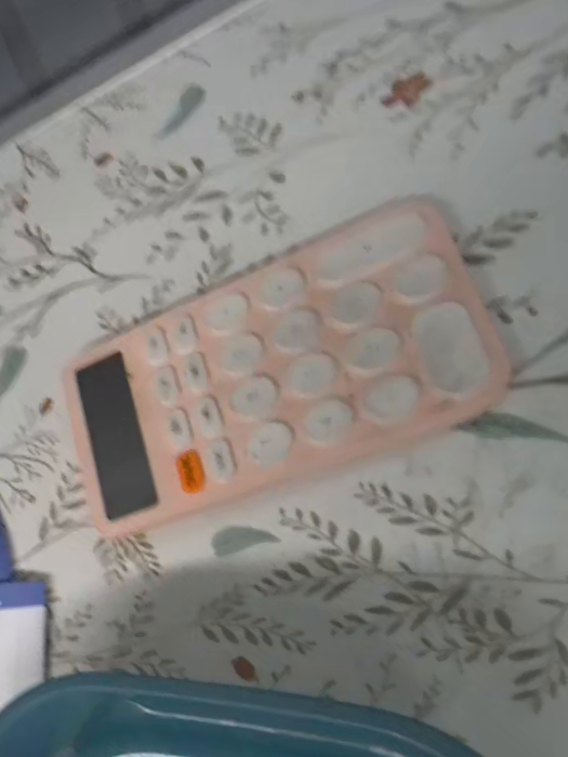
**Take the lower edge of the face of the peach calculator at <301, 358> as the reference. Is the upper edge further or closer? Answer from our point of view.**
Further.

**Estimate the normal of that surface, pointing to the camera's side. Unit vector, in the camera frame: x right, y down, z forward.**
[-0.14, -0.51, -0.85]

